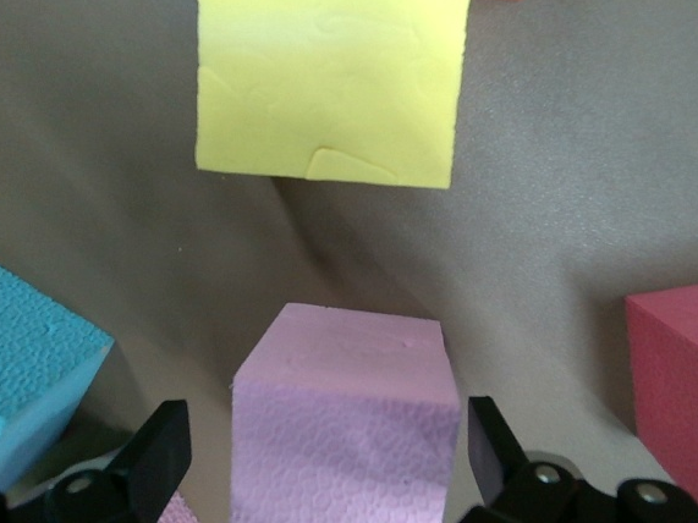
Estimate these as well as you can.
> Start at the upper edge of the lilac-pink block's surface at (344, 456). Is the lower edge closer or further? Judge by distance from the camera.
further
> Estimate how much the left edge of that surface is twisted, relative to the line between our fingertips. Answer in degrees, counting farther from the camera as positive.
5
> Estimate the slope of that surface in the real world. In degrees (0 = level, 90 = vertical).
2 degrees
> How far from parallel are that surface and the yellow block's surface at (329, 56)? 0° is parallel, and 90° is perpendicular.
2 degrees
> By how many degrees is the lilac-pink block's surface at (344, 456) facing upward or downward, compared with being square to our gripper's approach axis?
3 degrees down
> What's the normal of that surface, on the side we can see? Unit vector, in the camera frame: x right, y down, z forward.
x=-0.11, y=0.23, z=-0.97
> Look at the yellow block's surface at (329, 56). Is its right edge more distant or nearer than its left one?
nearer
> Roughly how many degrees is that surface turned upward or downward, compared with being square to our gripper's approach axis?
5 degrees down
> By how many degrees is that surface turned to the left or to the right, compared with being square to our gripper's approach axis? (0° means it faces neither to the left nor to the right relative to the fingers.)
6 degrees left
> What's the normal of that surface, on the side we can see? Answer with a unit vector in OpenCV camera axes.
x=-0.12, y=0.26, z=-0.96
